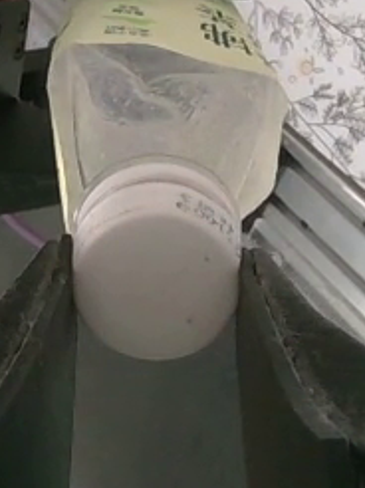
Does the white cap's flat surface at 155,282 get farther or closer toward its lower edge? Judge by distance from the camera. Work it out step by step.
Normal (right, down, forward): (0.03, 0.46, -0.89)
Result: farther
